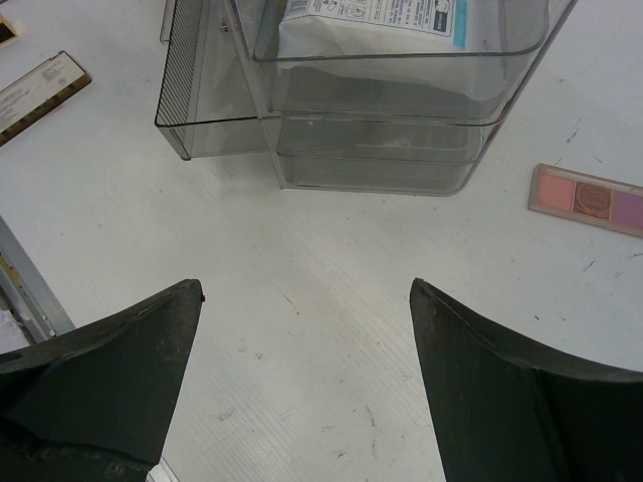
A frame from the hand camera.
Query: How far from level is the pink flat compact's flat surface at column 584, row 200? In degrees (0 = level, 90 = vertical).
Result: 1°
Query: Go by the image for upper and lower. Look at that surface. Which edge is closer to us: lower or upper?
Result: The lower edge
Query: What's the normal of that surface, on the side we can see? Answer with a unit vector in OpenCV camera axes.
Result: (-0.06, -0.33, -0.94)
